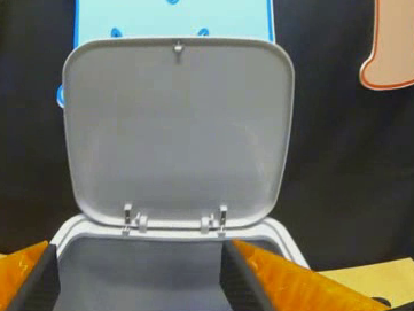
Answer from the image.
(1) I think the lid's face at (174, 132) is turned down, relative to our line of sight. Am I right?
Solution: yep
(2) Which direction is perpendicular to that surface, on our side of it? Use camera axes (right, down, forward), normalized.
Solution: x=0.07, y=0.49, z=-0.87
